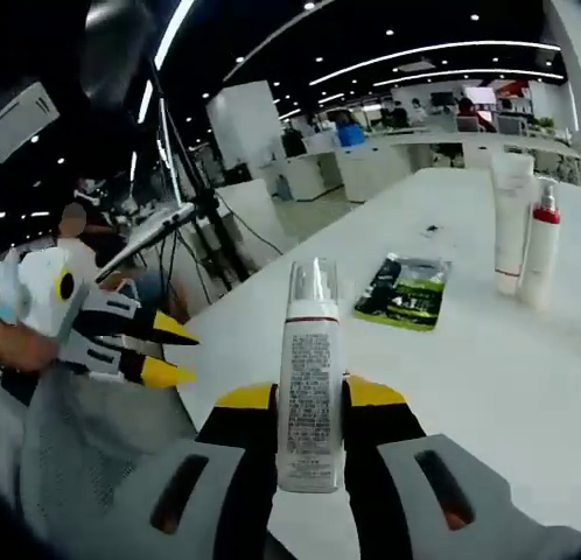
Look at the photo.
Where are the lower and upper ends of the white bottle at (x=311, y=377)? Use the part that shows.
(x=309, y=493) and (x=312, y=258)

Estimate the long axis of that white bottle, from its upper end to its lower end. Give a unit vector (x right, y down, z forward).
[-0.06, 0.79, -0.62]

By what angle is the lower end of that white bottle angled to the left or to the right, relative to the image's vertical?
1 deg left

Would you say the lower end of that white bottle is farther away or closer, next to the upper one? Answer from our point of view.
closer

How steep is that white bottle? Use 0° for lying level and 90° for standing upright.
18 deg

